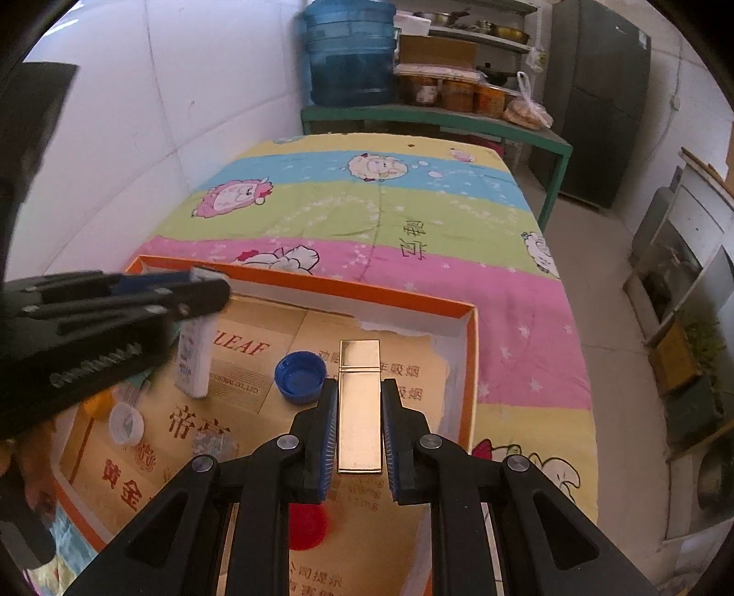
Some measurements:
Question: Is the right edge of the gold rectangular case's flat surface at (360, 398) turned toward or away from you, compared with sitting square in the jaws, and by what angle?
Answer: 2 degrees toward

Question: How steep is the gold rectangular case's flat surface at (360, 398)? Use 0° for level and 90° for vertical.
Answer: 1 degree

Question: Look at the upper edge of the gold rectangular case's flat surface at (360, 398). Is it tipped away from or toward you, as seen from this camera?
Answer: away

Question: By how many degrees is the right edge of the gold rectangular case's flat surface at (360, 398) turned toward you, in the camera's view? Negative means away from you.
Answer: 2

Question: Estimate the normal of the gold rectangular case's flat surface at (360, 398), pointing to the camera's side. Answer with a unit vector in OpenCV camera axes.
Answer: [-0.02, -0.66, -0.75]

